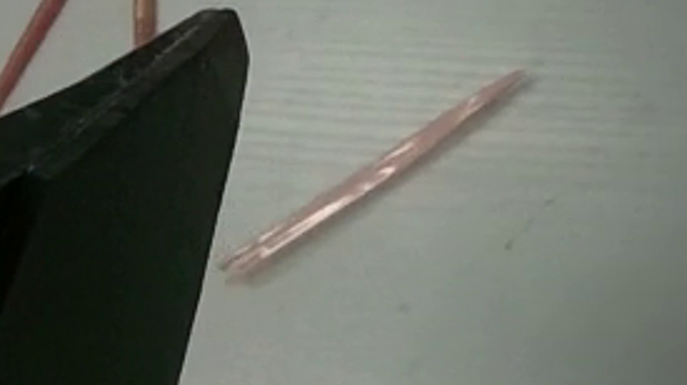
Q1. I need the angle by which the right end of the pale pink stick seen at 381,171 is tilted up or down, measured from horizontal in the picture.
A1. Up by 34°.

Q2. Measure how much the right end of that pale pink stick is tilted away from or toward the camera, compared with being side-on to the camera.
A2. Toward by 12°.

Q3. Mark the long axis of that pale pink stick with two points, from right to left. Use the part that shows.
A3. 525,72 and 227,277

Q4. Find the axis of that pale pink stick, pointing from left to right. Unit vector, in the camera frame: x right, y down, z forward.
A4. (0.81, -0.53, -0.24)

